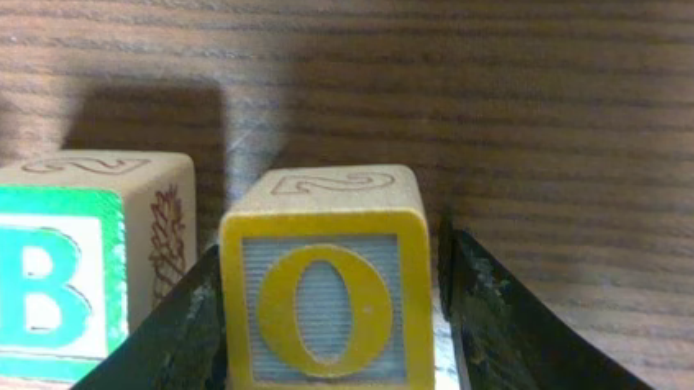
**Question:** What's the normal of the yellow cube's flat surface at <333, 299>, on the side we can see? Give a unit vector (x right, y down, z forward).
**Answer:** x=0.00, y=0.16, z=-0.99

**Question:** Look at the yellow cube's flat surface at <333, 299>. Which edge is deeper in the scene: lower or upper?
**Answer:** lower

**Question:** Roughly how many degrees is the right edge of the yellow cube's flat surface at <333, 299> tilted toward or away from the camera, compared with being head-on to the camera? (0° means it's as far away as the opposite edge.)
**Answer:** toward by 1°

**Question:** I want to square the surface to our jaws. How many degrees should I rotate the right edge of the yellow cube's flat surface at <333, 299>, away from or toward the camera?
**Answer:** turn it away from the camera by 2°

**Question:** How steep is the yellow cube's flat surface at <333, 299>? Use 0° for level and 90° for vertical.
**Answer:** 7°

